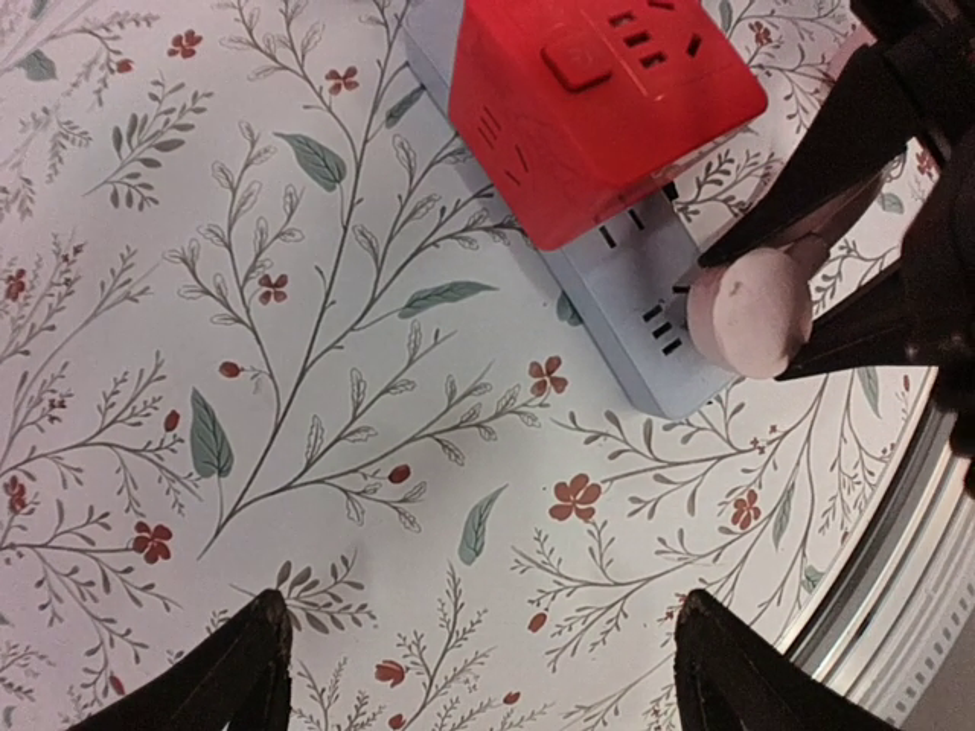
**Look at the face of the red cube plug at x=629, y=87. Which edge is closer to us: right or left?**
The left edge

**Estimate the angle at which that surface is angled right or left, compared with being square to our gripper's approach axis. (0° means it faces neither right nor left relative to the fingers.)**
Right by 7 degrees

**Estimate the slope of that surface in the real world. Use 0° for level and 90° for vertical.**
1 degree

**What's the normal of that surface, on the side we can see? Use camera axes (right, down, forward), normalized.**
(0.11, -0.01, -0.99)

